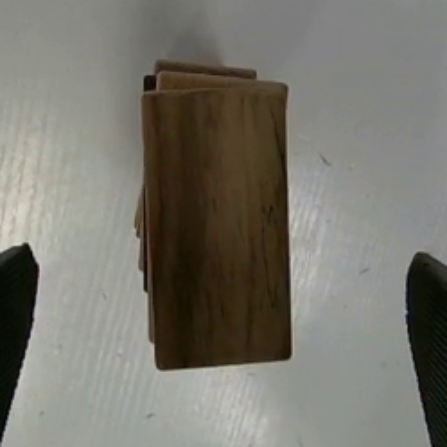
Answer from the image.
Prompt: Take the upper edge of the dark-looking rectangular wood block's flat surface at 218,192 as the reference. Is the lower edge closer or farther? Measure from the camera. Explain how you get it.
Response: Normal (right, down, forward): (0.16, 0.18, -0.97)
Result: farther

